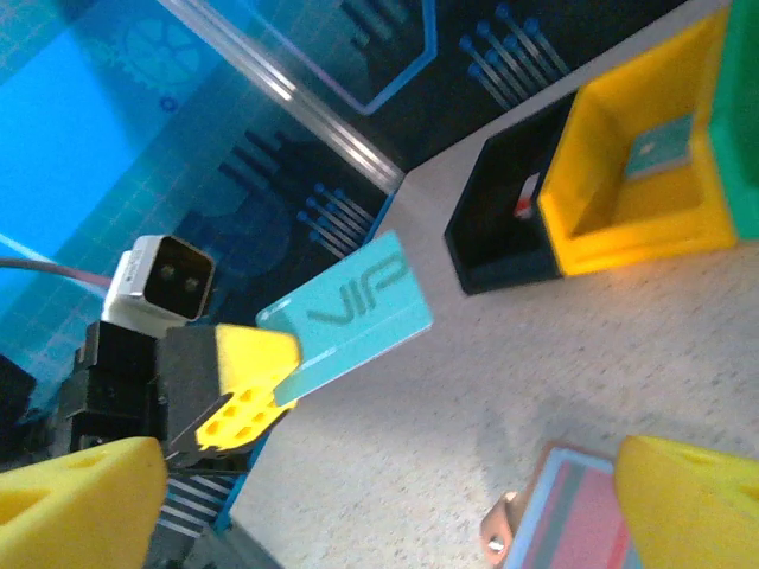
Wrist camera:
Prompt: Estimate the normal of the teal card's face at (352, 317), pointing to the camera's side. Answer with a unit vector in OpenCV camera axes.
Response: [-0.45, -0.33, -0.83]

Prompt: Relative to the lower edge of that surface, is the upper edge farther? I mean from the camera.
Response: Yep.

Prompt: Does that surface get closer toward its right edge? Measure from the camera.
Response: Yep.

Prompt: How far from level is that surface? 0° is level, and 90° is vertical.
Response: 35°.

